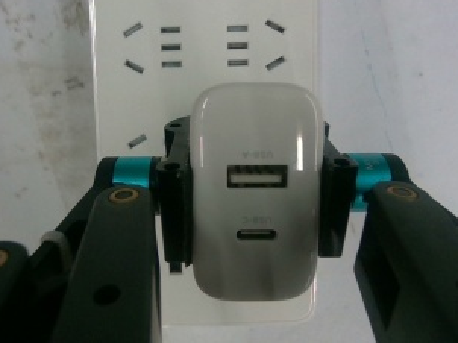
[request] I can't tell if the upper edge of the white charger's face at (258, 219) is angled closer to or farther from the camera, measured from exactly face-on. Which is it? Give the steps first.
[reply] Normal (right, down, forward): (0.01, 0.20, -0.98)
Result: Closer
